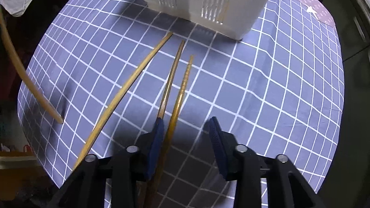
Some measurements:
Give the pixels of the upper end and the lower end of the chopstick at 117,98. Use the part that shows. 171,31 and 74,171
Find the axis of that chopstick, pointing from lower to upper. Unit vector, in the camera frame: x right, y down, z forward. [0.59, -0.81, 0.07]
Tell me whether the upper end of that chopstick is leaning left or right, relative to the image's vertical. right
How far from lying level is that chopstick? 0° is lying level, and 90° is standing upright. 1 degree
